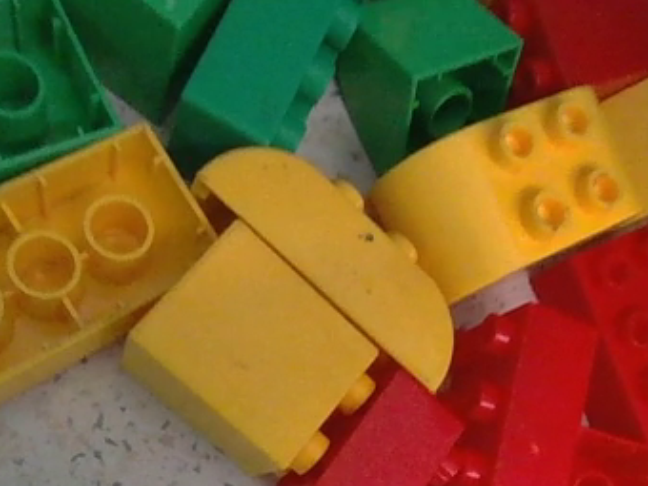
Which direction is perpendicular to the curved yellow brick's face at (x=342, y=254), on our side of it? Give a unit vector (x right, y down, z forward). x=0.31, y=-0.33, z=-0.89
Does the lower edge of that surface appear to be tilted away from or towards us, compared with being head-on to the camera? towards us
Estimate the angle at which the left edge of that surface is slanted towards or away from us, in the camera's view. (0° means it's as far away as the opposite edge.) towards us by 21 degrees
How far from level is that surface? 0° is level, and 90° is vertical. 0 degrees
